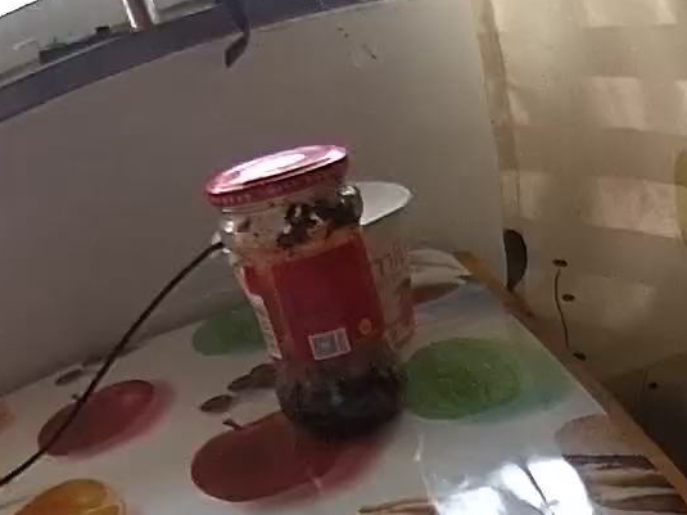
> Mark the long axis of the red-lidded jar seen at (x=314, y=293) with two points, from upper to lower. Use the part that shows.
(x=276, y=152) and (x=349, y=437)
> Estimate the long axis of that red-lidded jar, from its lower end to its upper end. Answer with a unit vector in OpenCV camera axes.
[-0.21, -0.93, -0.29]
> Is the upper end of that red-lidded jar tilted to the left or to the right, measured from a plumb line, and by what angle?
to the right by 2°
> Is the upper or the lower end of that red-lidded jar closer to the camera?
the upper end
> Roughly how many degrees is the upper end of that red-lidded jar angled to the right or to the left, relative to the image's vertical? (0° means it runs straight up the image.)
to the left by 14°
